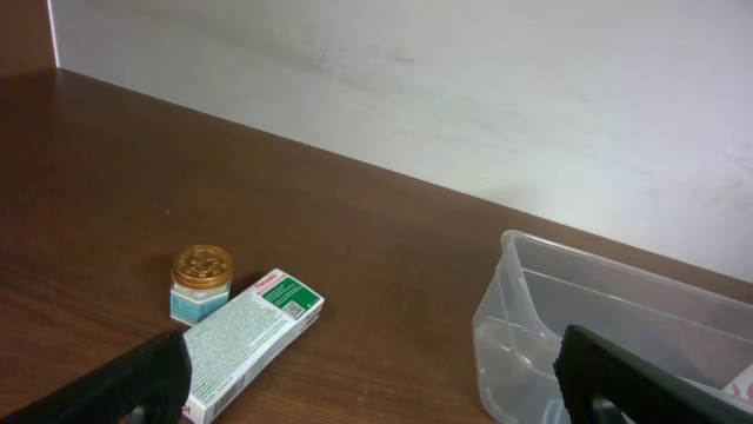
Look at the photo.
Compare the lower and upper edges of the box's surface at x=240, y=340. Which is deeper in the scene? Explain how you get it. Normal (right, down, forward): (0.30, -0.82, -0.49)
Result: upper
